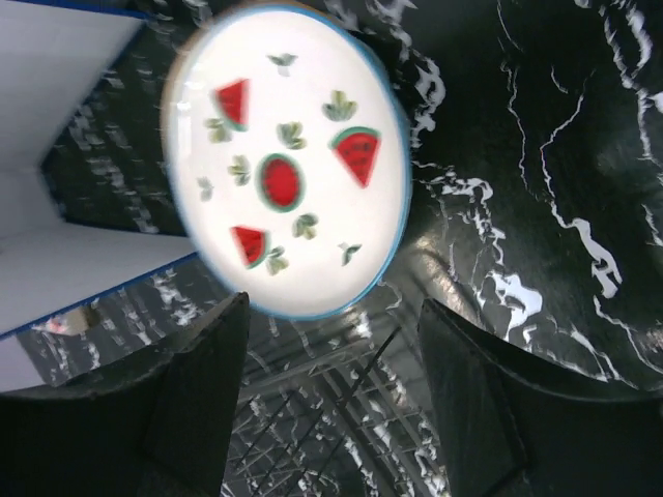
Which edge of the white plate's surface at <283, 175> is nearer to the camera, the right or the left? right
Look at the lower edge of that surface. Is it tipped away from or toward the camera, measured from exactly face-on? away
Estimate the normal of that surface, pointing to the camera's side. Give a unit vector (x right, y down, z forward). (-0.55, 0.28, -0.79)
